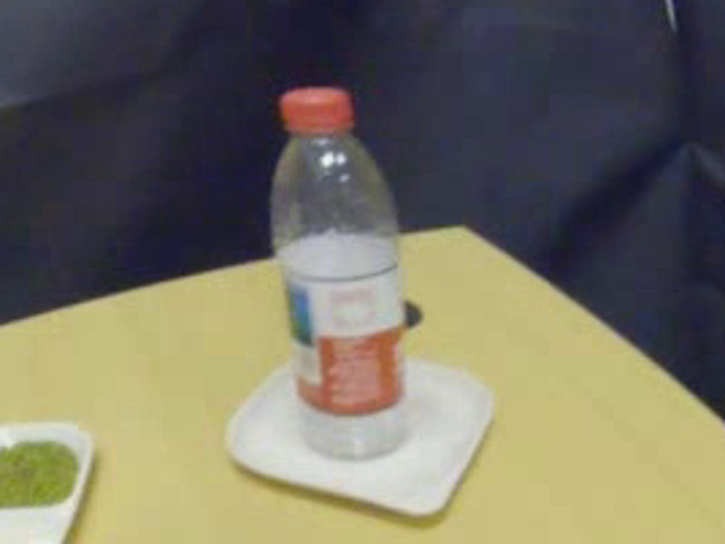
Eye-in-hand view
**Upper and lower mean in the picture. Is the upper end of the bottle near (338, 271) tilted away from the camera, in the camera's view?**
no

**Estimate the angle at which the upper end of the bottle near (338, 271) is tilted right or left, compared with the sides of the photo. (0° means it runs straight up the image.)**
7° left

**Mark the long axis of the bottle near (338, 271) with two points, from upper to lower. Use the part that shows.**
(311, 88) and (353, 458)

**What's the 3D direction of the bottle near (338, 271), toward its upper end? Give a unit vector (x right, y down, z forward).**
(-0.05, -0.96, -0.29)

